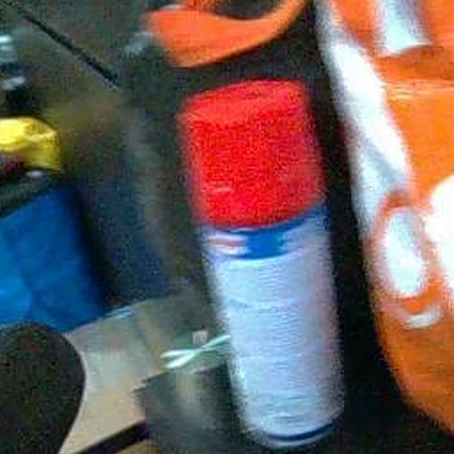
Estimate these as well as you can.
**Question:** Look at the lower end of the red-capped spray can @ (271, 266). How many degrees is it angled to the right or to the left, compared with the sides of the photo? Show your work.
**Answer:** Ends: lower (303, 444); upper (238, 83)
Result: 10 degrees right

